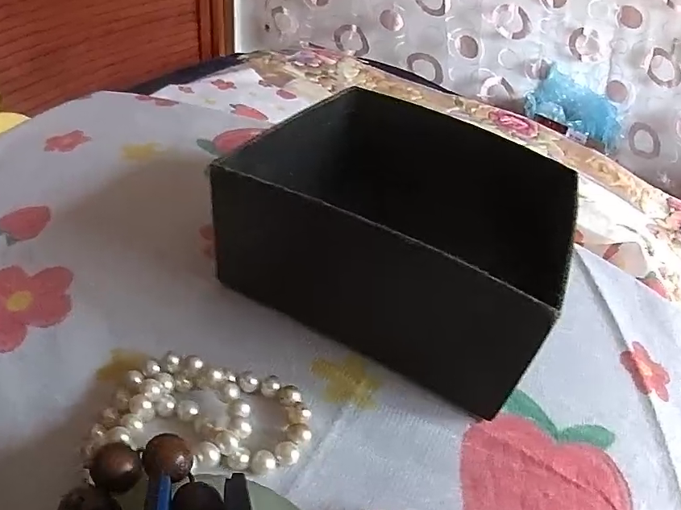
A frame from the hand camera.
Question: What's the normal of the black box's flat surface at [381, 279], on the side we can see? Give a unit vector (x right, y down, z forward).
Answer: [-0.45, 0.48, -0.75]

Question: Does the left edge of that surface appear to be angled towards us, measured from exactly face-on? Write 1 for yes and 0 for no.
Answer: 0

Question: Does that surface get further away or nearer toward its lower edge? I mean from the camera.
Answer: further away

